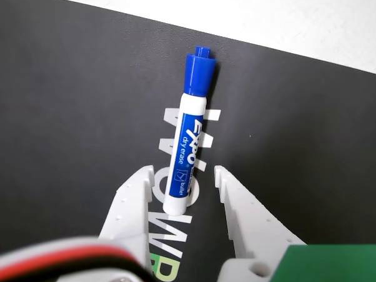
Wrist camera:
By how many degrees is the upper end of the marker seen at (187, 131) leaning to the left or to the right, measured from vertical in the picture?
To the right by 10°.

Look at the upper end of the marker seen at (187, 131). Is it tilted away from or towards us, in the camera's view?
Towards us.

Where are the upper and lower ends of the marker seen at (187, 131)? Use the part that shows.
(203, 47) and (172, 215)

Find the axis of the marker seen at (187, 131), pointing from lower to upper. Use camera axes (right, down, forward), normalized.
(0.17, -0.91, -0.38)

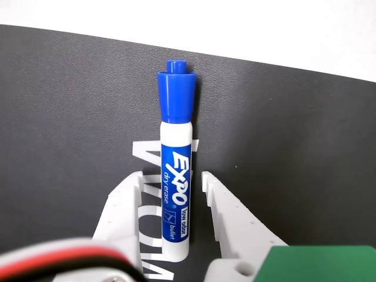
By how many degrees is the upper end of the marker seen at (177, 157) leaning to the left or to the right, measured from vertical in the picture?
To the right by 1°.

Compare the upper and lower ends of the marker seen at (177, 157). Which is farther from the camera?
The lower end.

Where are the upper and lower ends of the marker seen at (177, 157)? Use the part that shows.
(178, 60) and (175, 261)

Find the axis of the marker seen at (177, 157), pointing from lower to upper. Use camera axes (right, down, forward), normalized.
(0.03, -0.94, -0.34)

